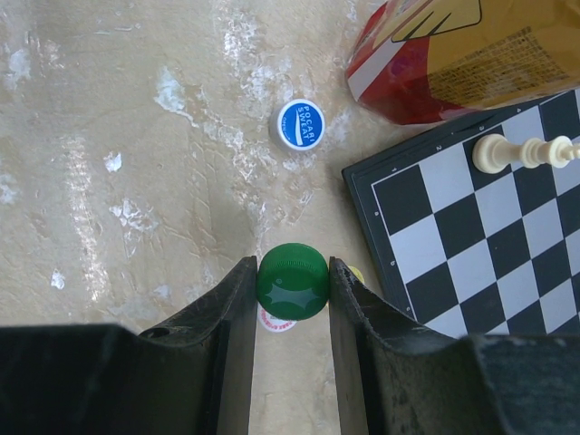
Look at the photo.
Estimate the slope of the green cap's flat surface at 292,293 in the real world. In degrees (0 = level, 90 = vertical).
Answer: 20 degrees
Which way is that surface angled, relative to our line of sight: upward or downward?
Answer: down
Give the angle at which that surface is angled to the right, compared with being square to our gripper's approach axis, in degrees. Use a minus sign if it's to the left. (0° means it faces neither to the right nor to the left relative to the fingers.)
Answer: 1
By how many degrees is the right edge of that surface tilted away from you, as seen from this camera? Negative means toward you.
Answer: 0
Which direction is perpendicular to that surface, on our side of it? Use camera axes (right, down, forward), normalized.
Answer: [-0.01, 0.32, -0.95]
